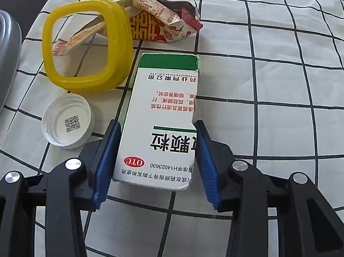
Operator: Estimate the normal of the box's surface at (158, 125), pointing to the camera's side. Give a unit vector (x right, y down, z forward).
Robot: [-0.04, -0.29, -0.95]
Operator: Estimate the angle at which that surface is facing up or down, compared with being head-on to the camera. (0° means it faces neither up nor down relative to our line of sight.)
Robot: 18 deg up
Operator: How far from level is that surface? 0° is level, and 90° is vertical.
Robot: 2 deg
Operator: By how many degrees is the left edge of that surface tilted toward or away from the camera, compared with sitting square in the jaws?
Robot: 6 deg away
